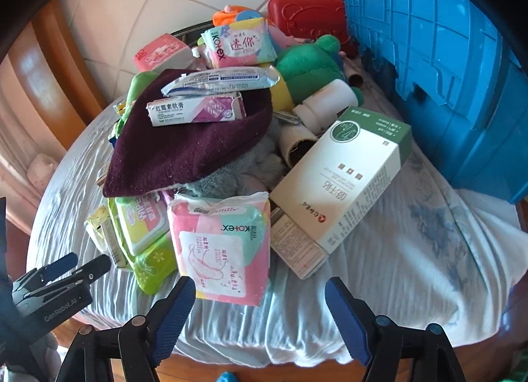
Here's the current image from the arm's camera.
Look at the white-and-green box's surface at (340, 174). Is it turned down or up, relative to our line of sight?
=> Up
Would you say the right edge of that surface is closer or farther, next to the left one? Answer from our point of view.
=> Closer
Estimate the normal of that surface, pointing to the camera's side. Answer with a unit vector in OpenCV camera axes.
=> (-0.57, -0.48, -0.67)
